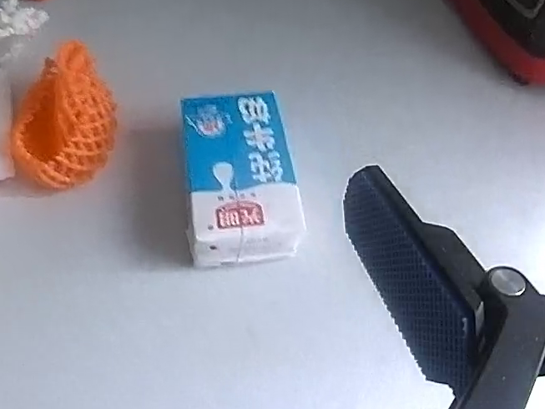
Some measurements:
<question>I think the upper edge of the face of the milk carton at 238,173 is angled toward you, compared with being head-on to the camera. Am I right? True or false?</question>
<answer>False</answer>
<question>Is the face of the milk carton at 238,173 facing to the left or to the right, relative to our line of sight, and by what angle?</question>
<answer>To the right by 5°</answer>
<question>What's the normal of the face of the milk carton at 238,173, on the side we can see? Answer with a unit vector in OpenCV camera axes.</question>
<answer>[0.13, -0.50, -0.86]</answer>
